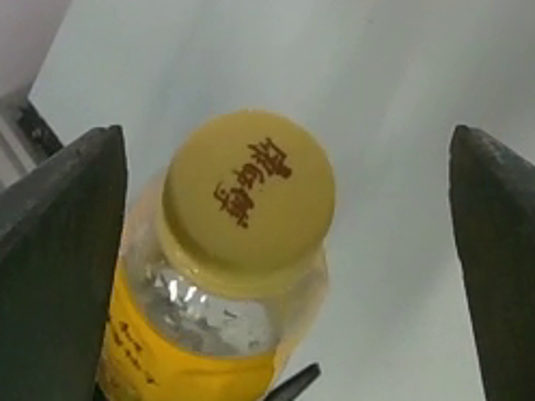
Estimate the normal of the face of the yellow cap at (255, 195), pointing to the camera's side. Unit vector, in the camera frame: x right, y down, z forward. x=0.11, y=-0.10, z=-0.99
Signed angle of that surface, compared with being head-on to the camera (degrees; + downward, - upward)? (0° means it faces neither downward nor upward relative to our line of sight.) -6
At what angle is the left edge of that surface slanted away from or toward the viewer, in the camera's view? 6° toward the viewer
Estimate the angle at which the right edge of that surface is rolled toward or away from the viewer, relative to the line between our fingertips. 9° away from the viewer
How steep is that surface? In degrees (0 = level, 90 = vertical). 52°
